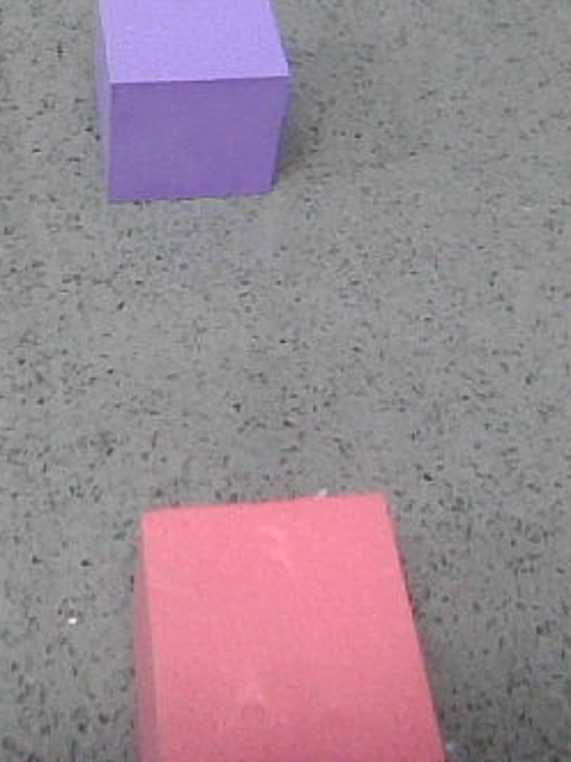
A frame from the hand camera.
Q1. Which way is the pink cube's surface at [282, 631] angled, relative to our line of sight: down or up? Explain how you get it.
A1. Normal (right, down, forward): (0.13, -0.52, -0.84)
Result: up

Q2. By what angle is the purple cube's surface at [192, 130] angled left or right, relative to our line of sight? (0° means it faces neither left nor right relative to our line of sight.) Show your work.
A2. Normal (right, down, forward): (0.18, 0.84, -0.50)
Result: 11° right

